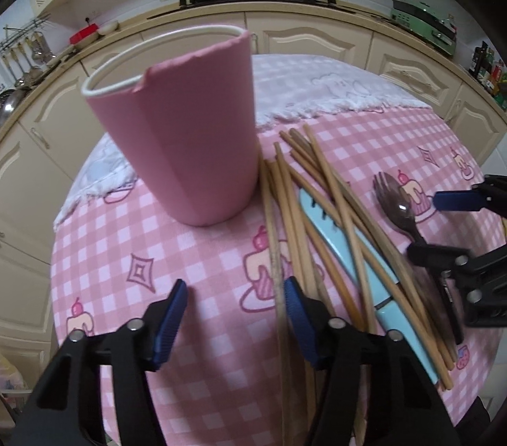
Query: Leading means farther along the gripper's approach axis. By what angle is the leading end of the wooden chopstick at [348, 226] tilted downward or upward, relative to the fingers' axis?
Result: 50° up
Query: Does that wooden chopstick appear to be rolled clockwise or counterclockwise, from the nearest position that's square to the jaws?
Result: CCW
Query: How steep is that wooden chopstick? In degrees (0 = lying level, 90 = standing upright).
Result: 1°
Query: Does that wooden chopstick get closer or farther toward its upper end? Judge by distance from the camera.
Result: farther
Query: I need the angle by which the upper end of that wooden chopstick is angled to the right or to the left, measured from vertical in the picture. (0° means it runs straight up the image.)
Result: 18° left
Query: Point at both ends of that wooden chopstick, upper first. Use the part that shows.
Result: [304, 124] and [372, 334]
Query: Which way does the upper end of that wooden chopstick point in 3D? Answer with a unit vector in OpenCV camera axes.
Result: (-0.15, -0.89, 0.43)
